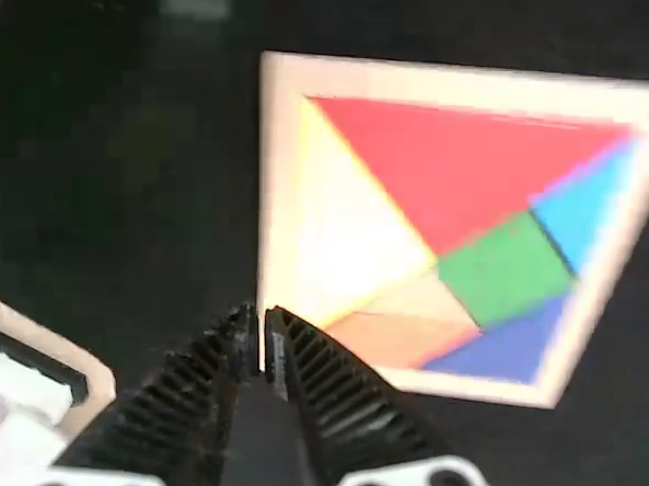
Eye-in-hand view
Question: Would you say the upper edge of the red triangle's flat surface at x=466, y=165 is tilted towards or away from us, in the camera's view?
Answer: Towards us

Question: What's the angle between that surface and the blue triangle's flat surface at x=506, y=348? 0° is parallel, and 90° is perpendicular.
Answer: 2 deg

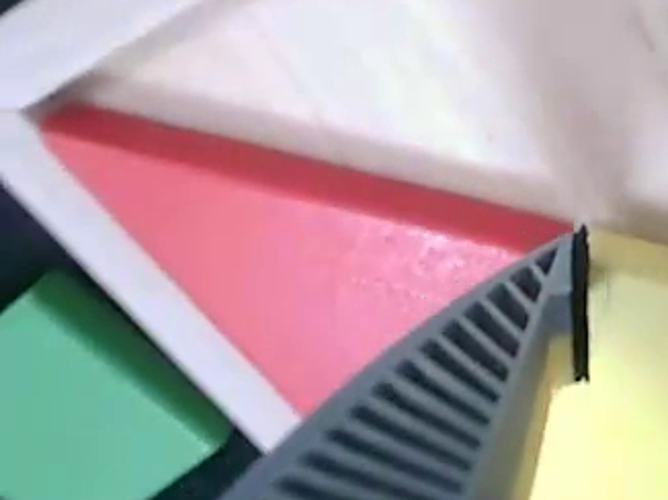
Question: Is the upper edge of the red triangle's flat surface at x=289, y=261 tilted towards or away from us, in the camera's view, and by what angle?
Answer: Towards us by 34 deg

